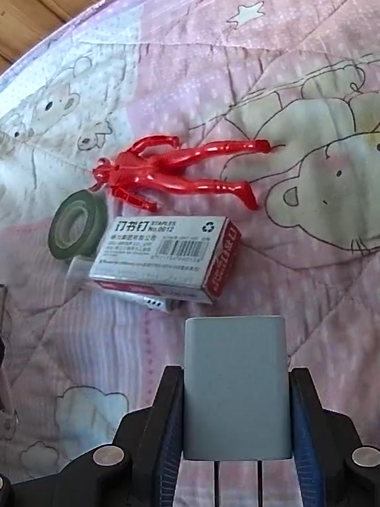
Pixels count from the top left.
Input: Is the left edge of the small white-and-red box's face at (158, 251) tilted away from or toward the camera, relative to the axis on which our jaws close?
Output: away
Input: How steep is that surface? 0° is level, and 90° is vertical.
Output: 13 degrees
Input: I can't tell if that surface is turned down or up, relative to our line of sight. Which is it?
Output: up
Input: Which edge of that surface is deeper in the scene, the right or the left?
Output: left
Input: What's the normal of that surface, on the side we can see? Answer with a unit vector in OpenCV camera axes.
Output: [-0.45, -0.51, -0.73]
